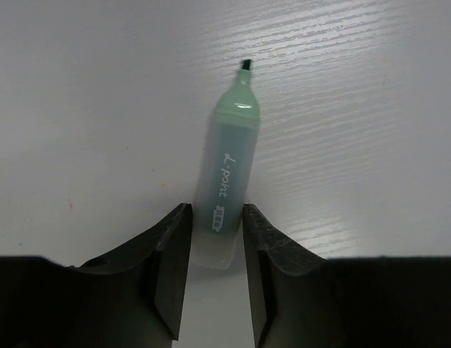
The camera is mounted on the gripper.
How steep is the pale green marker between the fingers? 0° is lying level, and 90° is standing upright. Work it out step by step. Ends: upper (248, 59); lower (207, 266)
Axis, lower to upper (right, down, forward): [0.19, -0.97, -0.13]
Up: [-0.04, 0.14, -0.99]
Result: 1°
